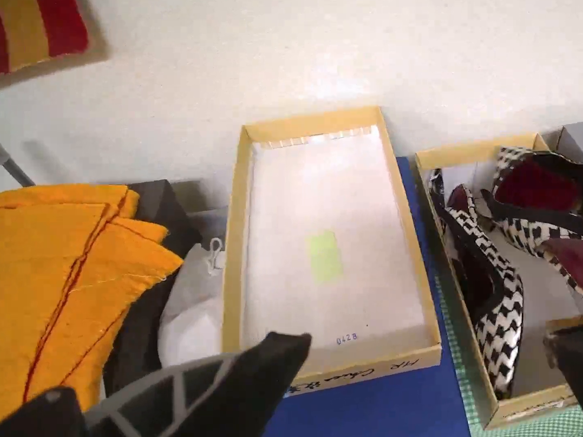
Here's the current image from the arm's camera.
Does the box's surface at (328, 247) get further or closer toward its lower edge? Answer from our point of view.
closer
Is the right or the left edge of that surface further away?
the left edge
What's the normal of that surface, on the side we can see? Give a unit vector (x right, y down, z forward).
x=-0.29, y=-0.63, z=-0.72
